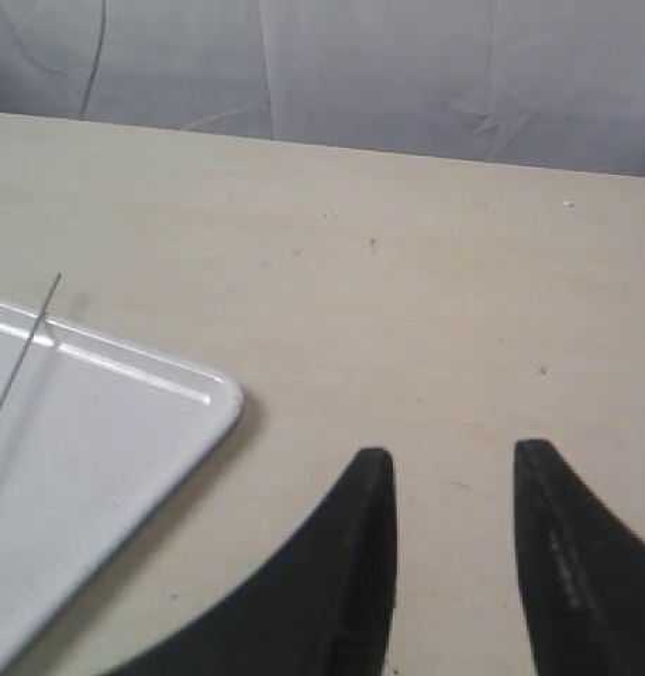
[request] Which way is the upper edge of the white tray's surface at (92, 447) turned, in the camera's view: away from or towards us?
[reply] away
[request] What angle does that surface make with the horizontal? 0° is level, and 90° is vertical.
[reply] 1 deg
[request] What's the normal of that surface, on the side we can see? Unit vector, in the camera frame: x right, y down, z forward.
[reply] (-0.04, -0.81, -0.58)
